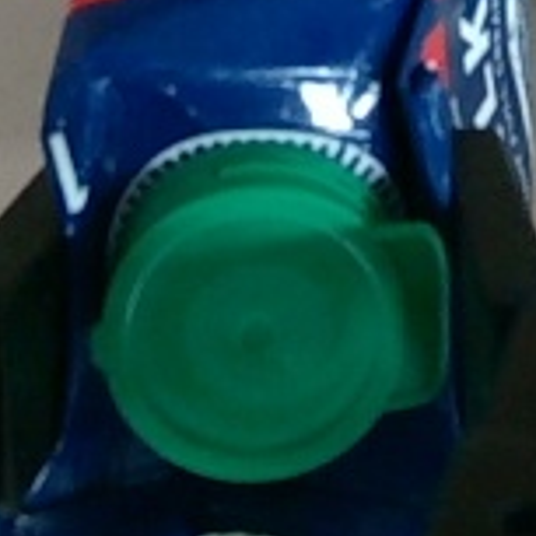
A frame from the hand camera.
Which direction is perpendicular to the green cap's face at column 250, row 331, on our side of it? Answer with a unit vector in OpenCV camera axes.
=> [0.02, 0.31, -0.95]
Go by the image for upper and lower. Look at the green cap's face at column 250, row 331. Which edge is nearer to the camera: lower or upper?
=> The upper edge.
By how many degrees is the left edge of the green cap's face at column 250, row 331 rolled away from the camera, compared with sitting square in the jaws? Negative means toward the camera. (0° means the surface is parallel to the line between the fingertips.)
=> -5
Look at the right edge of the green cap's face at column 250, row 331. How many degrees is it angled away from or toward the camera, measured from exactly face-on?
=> 1° away from the camera.
